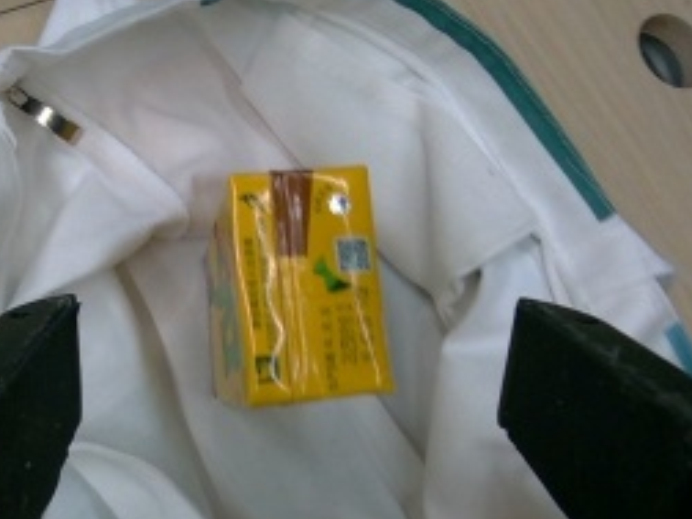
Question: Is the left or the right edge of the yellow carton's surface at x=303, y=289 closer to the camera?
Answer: left

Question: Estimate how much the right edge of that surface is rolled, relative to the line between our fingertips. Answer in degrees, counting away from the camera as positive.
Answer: 5

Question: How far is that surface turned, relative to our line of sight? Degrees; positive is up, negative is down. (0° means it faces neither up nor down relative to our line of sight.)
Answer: 10

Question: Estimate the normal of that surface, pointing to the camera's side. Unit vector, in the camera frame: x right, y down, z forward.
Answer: x=0.28, y=-0.22, z=-0.93

